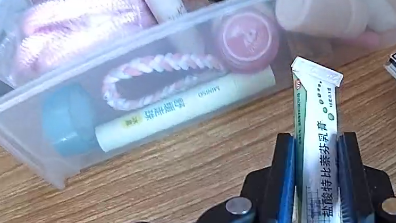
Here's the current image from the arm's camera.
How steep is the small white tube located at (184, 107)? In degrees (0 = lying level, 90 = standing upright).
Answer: 1°
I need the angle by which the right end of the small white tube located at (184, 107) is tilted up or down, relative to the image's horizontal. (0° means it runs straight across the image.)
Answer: 21° up
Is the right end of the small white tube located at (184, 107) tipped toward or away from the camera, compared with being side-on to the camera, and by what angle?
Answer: 5° toward
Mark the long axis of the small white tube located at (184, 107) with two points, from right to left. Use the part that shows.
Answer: (273, 73) and (97, 141)
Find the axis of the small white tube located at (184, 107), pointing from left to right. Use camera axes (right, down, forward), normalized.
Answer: x=0.93, y=-0.36, z=-0.04
